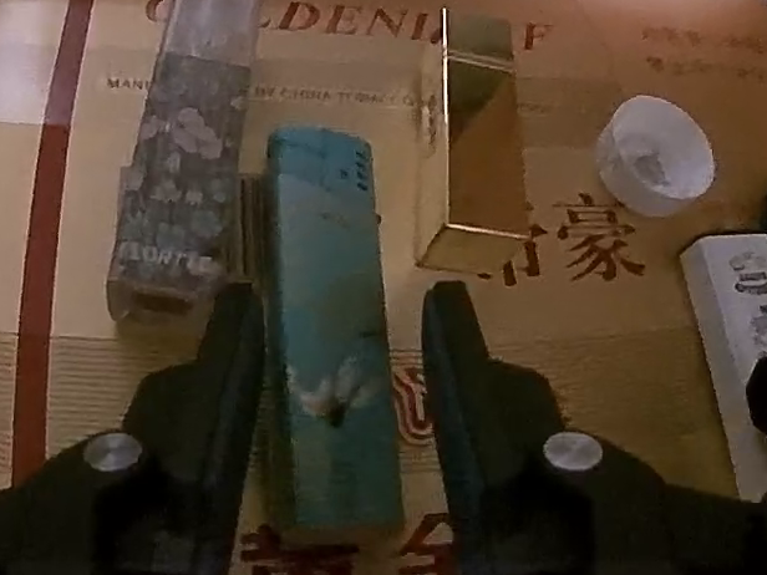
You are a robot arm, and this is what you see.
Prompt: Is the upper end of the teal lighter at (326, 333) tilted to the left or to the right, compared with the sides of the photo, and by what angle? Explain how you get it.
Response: Ends: upper (317, 126); lower (336, 538)
Result: 3° left

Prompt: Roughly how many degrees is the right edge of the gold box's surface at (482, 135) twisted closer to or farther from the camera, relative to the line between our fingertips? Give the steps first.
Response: Normal (right, down, forward): x=0.25, y=-0.39, z=-0.89
Line between the fingertips: x=1.00, y=0.00, z=0.06
Result: 11° farther

